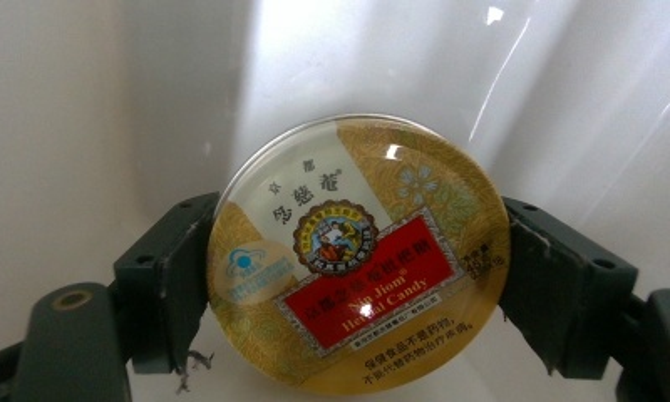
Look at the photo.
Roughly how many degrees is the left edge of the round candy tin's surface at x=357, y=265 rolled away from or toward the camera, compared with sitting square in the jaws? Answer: Toward the camera by 2 degrees.
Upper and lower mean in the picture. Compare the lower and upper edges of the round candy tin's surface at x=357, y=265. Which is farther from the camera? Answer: The lower edge.
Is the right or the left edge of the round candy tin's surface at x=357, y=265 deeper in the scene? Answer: The right edge.
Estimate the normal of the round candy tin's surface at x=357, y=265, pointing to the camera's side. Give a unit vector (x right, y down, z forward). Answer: [0.10, 0.27, -0.96]
